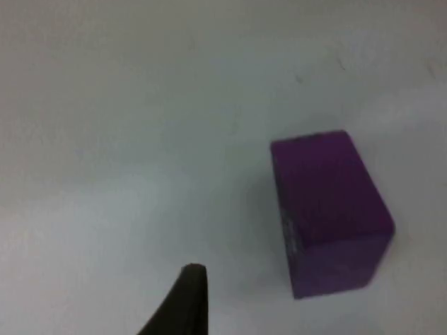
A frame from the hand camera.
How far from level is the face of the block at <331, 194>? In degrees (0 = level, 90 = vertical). 49 degrees
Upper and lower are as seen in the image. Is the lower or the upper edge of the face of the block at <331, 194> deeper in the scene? upper
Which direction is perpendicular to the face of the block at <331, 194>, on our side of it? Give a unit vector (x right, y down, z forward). (-0.09, -0.67, -0.73)
